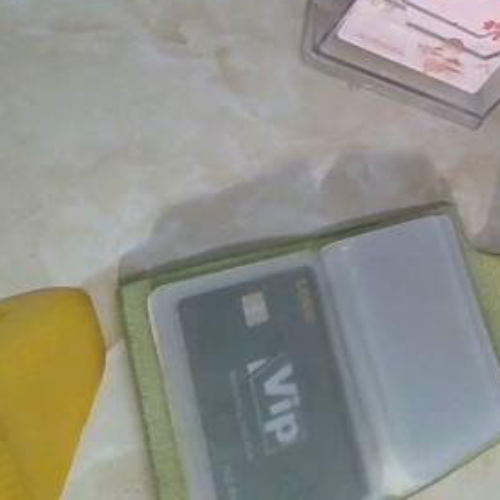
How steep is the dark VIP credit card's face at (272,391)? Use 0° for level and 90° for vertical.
4°

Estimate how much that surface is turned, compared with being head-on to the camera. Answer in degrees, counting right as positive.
23

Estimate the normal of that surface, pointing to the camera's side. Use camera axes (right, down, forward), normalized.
(0.36, -0.18, -0.92)

